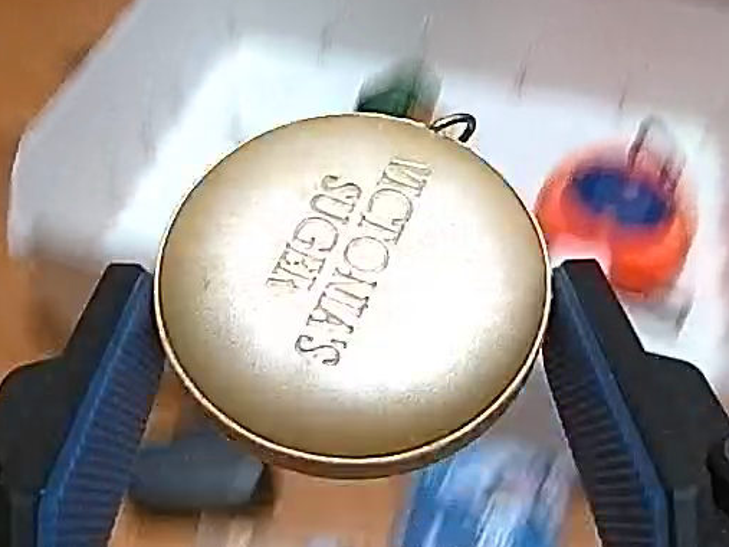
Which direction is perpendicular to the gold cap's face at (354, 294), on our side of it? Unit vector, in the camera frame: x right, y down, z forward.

x=0.02, y=-0.37, z=-0.93

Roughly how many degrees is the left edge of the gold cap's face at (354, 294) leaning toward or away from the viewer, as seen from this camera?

toward by 1 deg

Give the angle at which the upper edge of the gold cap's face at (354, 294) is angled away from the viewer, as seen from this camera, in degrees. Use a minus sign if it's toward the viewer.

20

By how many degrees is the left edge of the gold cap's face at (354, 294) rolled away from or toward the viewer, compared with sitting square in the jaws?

toward by 1 deg

